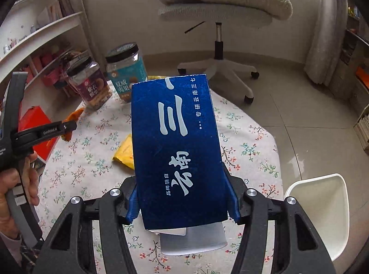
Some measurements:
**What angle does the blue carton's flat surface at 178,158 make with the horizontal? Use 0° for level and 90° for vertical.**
28 deg.

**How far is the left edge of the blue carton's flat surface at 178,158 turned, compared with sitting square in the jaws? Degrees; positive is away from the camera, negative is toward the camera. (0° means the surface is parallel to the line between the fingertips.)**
0

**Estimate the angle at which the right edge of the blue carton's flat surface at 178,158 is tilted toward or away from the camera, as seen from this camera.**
Toward by 3 deg.

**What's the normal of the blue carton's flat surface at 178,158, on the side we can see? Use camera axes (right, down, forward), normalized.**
x=0.00, y=-0.16, z=-0.99

